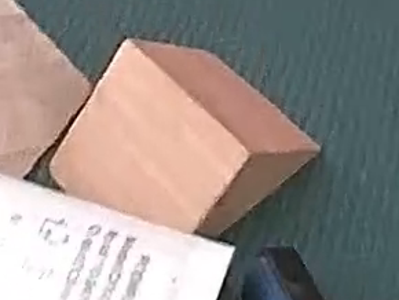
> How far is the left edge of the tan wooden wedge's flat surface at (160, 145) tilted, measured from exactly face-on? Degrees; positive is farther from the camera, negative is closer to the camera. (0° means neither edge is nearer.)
34
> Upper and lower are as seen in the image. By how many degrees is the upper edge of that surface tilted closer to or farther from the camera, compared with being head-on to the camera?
0 deg
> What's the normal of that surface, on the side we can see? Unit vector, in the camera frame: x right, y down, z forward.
x=-0.51, y=0.01, z=-0.86
